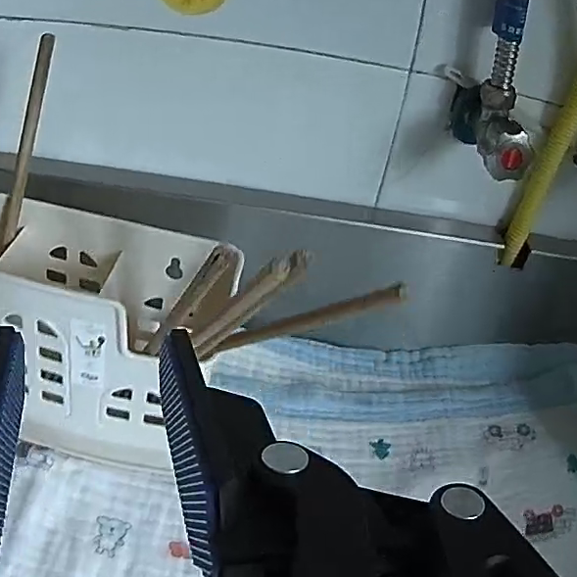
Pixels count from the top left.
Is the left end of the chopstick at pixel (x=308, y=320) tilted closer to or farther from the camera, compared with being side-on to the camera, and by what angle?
farther from the camera by 44°
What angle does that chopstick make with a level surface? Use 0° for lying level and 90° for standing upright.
49°
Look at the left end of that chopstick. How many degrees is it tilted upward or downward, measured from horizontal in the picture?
downward by 17°
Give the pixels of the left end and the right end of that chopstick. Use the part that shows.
(x=209, y=347) and (x=406, y=288)
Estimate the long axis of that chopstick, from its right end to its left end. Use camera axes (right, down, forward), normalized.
(-0.69, 0.24, 0.69)
